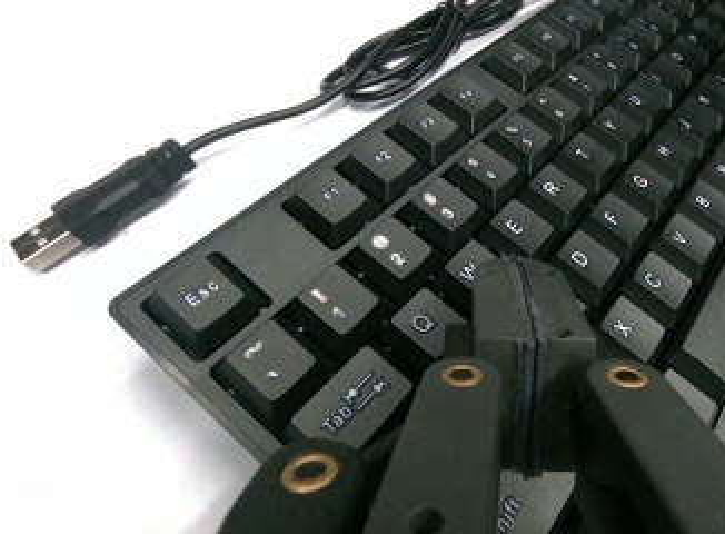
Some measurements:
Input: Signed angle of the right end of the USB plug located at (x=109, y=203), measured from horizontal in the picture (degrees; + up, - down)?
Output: 33
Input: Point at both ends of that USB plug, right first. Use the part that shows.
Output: (x=185, y=153) and (x=21, y=261)
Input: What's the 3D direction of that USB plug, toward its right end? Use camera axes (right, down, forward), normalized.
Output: [0.70, -0.67, 0.25]
